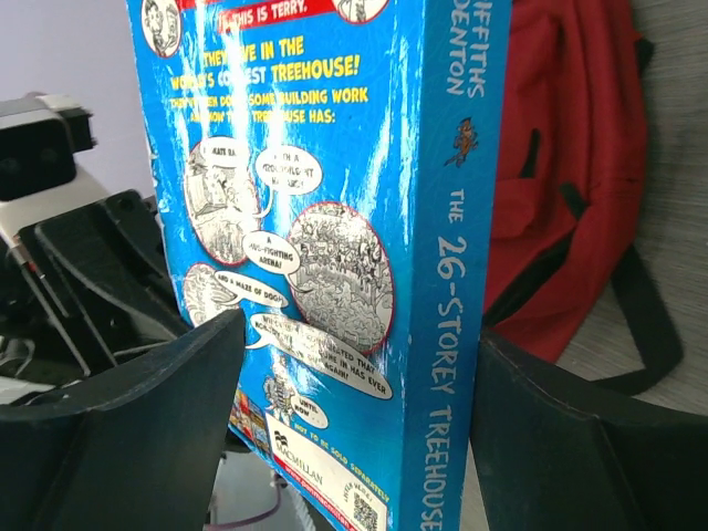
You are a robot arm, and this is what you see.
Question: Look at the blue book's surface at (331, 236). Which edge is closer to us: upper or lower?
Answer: Upper.

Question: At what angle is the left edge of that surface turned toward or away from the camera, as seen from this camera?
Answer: 47 degrees away.

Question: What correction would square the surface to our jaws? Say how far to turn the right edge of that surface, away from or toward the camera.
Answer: Turn it 43 degrees away from the camera.

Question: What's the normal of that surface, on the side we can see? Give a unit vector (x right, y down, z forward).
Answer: [-0.68, 0.23, -0.70]

